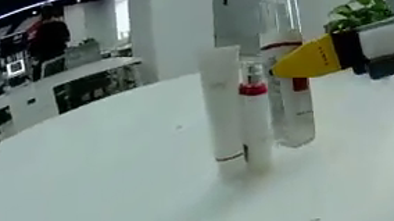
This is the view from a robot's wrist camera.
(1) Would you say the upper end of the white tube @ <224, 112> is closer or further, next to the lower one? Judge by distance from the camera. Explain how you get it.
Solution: Ends: upper <218, 48>; lower <231, 176>
Axis, lower to upper (right, down, forward): x=-0.14, y=-0.96, z=-0.25
Result: Closer.
